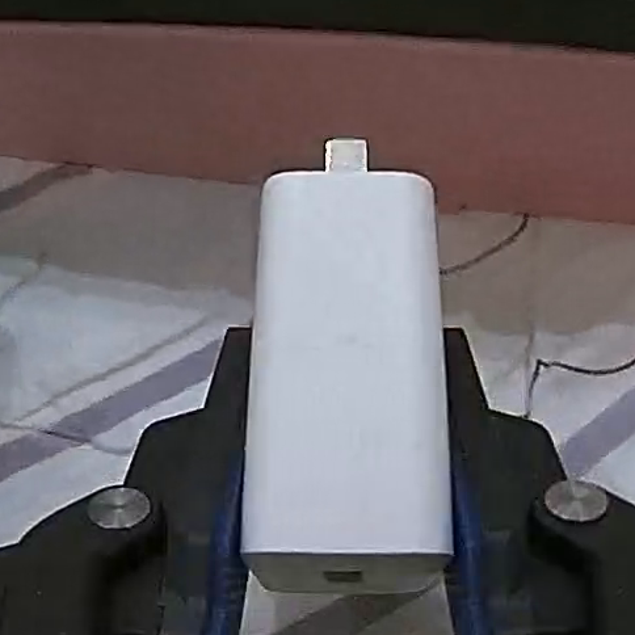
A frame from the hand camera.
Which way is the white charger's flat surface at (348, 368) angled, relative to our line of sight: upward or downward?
Upward
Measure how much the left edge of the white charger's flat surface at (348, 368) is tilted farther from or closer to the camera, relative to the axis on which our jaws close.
Farther from the camera by 3°
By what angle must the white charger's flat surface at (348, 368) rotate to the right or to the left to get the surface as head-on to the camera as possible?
Turn it to the right by 2°
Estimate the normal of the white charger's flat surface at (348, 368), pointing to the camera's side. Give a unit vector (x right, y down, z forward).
x=-0.06, y=-0.49, z=-0.87
